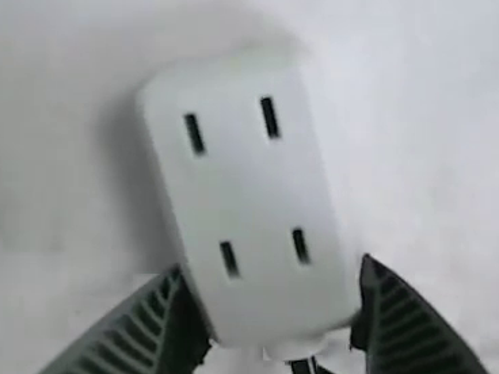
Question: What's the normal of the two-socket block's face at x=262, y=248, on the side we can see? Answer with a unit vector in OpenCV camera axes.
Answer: (-0.01, 0.42, -0.91)

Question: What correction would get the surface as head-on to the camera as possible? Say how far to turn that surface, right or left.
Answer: 0 deg

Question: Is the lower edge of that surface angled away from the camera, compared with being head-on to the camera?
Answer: Yes

